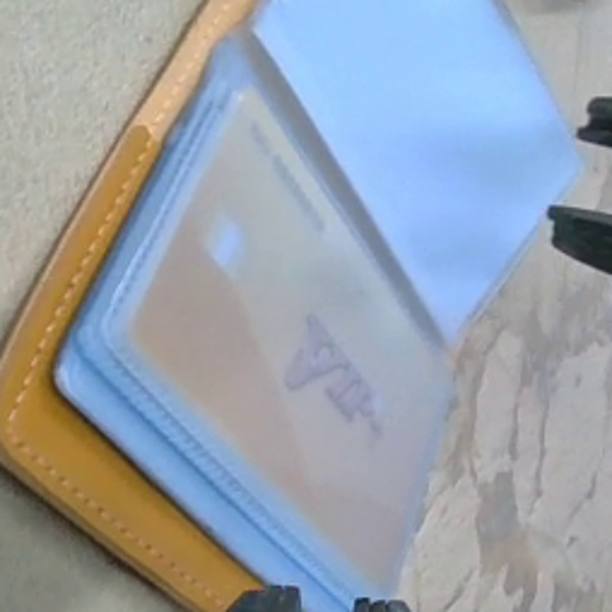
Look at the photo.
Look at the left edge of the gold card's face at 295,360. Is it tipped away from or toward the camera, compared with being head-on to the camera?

Toward.

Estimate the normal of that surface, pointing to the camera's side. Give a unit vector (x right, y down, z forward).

x=0.81, y=-0.07, z=-0.58

